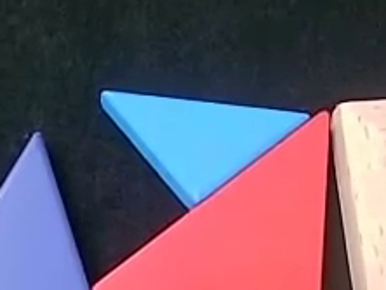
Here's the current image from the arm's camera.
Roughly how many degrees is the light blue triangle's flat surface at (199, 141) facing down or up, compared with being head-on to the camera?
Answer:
22 degrees up
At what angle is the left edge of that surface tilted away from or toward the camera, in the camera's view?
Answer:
8 degrees toward the camera
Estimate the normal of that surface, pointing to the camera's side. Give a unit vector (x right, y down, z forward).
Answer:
(0.12, -0.36, -0.92)
